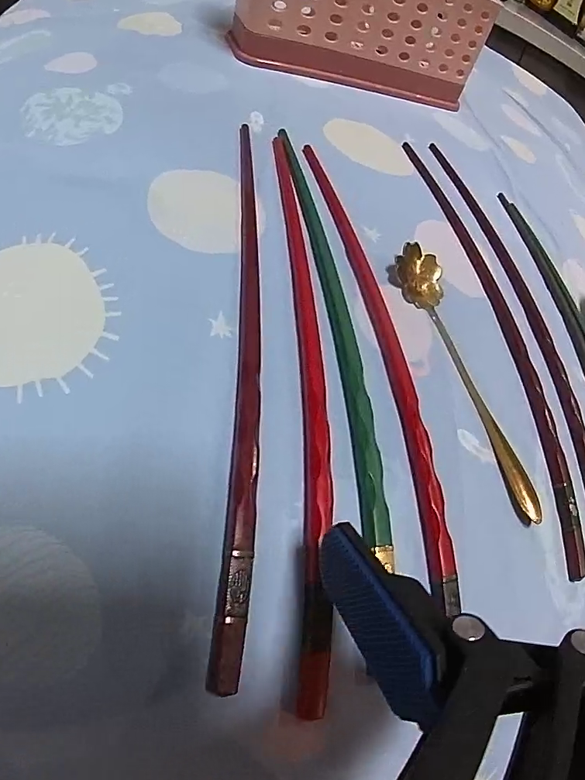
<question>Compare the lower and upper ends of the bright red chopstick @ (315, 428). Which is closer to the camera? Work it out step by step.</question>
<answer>Ends: upper (276, 137); lower (305, 719)
Axis, lower to upper (right, down, forward): x=-0.05, y=-0.89, z=0.45
Result: lower</answer>
